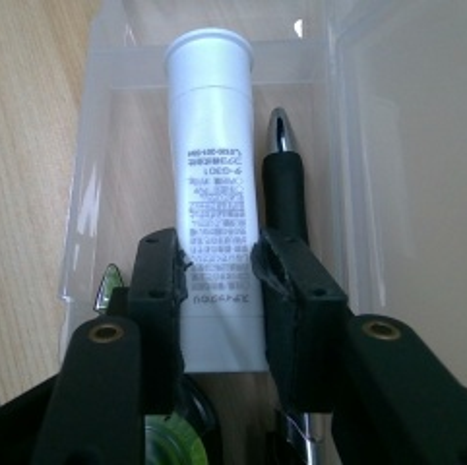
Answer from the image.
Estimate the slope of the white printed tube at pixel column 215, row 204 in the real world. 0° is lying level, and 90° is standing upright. 9°
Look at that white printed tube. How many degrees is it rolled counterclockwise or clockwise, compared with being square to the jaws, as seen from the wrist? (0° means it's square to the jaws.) counterclockwise by 3°
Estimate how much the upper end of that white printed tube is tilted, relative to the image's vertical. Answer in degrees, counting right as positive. -3
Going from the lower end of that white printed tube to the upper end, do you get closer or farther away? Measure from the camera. farther away
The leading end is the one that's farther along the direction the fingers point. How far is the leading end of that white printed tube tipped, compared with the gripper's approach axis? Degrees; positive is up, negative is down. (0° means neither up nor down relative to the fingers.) 66
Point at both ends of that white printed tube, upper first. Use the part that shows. column 207, row 29 and column 223, row 372
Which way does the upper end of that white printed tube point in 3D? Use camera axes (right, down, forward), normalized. x=-0.05, y=-0.99, z=0.11
